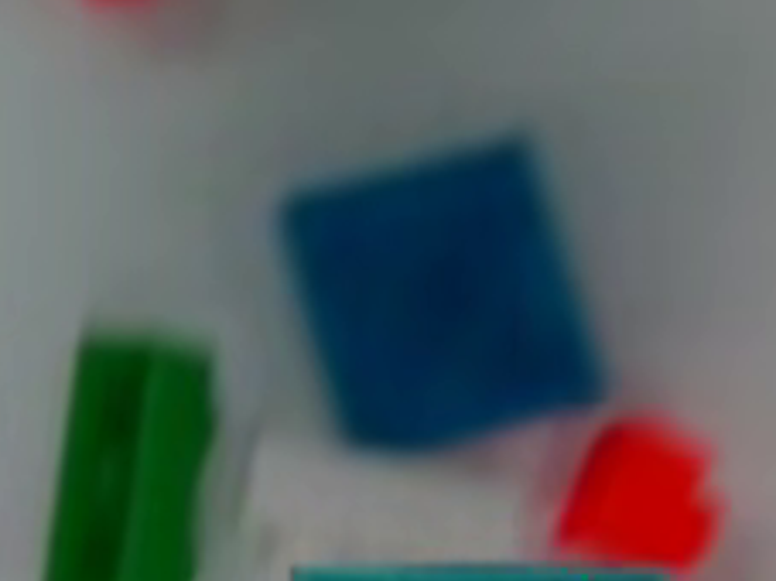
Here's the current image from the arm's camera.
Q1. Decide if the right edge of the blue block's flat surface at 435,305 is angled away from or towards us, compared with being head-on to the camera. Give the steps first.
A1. Normal (right, down, forward): x=0.17, y=-0.08, z=-0.98
Result: Away from us.

